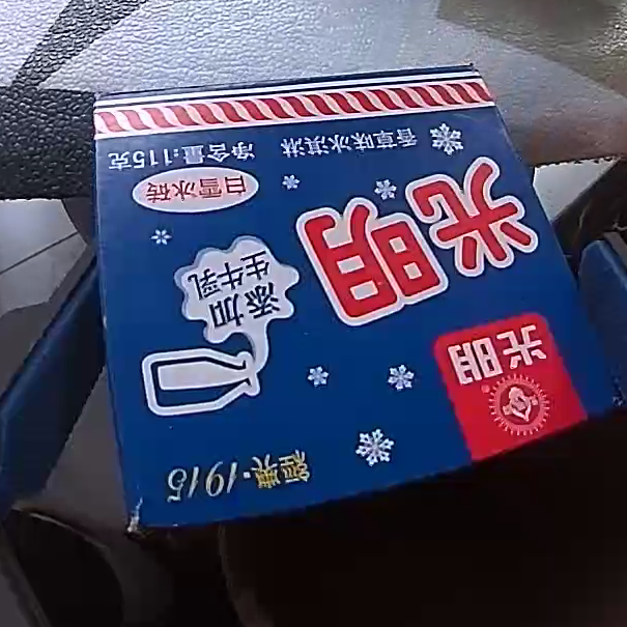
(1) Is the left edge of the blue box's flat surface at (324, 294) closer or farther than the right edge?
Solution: closer
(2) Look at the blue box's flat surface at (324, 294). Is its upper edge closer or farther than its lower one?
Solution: farther
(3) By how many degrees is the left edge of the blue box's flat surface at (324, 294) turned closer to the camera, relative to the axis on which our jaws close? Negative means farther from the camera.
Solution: 12
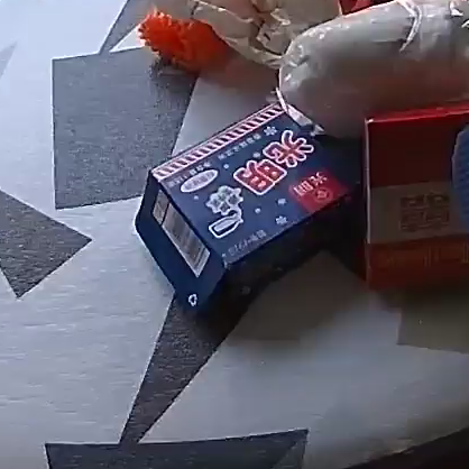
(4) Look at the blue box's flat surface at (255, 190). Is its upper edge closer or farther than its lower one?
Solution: farther
